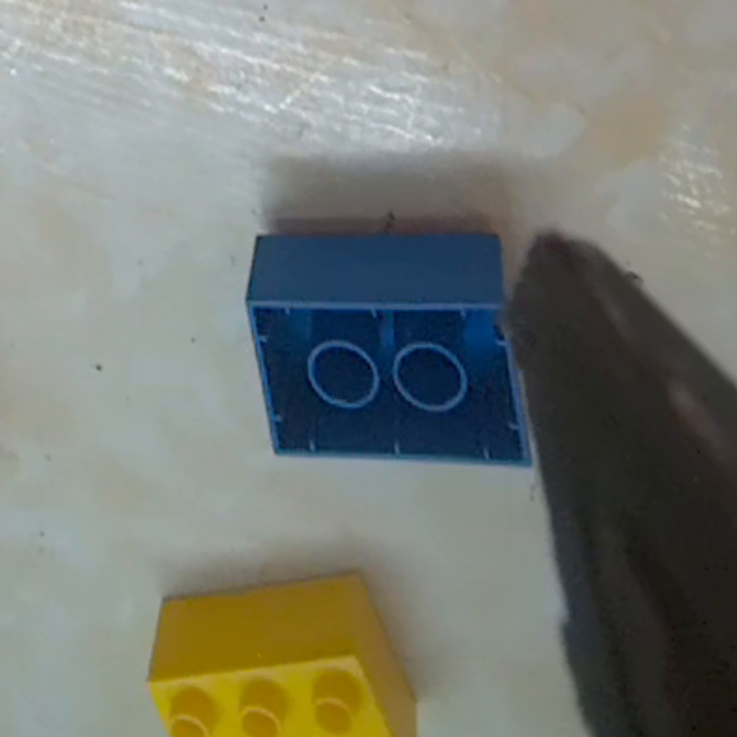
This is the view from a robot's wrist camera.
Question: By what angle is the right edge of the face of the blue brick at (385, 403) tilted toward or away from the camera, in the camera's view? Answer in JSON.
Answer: {"direction": "toward", "degrees": 4}

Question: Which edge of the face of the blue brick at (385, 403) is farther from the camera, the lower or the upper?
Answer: Lower

